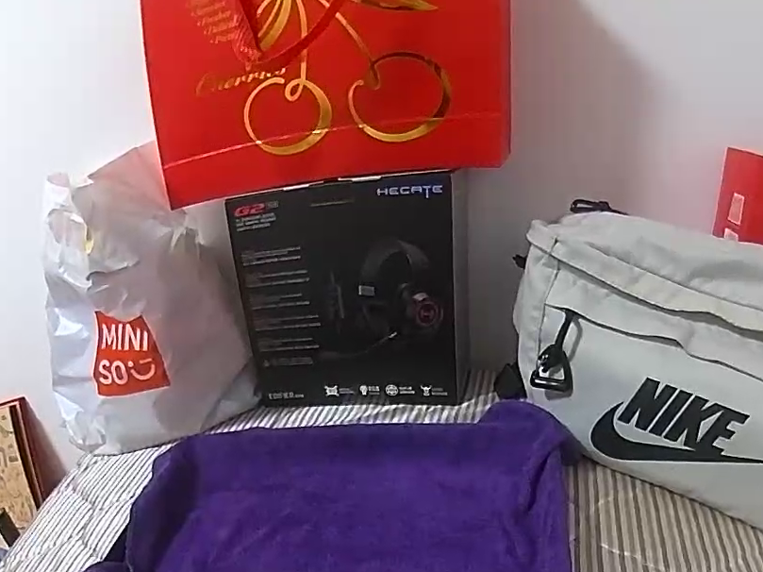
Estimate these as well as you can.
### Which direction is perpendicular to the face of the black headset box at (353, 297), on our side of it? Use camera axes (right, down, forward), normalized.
x=-0.23, y=0.31, z=-0.92

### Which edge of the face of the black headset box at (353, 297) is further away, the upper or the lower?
The lower edge

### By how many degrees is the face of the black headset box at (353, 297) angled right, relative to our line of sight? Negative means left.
-17

